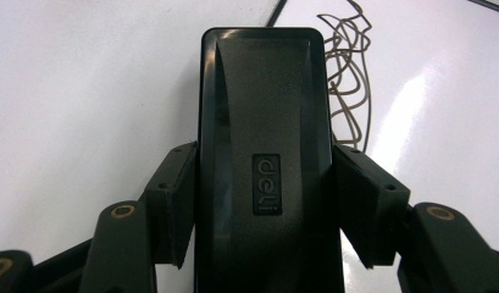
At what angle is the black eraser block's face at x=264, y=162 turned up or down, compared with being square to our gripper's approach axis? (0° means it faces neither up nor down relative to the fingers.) 30° up.
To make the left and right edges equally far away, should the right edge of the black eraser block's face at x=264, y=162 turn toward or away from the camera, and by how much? Turn it 5° toward the camera.
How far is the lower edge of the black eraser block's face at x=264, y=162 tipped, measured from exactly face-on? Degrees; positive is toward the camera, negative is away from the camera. 8
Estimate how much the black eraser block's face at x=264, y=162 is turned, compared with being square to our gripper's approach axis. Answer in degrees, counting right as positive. 0
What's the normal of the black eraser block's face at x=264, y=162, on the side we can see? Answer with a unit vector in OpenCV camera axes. x=0.04, y=-0.19, z=-0.98
